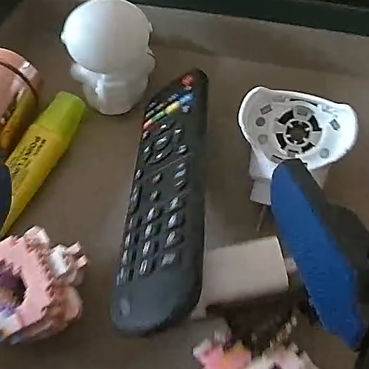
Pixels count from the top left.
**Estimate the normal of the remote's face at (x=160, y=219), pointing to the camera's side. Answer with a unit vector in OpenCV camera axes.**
(-0.63, -0.48, -0.61)

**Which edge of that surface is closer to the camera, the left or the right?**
Right.

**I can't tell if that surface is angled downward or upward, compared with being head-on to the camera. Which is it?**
Up.

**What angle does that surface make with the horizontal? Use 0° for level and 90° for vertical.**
38°.

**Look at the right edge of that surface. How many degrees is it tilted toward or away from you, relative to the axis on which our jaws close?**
44° toward.

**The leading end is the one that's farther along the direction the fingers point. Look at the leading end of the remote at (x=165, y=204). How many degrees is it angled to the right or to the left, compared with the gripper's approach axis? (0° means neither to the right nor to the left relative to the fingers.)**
9° right.

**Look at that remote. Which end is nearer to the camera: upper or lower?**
Lower.

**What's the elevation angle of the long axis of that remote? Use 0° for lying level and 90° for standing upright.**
9°.

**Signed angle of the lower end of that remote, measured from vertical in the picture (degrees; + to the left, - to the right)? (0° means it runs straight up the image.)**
7

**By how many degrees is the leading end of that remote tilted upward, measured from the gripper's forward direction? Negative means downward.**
23

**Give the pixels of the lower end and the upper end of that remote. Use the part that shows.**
(x=147, y=338) and (x=180, y=67)

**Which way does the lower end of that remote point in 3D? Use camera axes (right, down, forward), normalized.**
(-0.06, 0.81, -0.58)

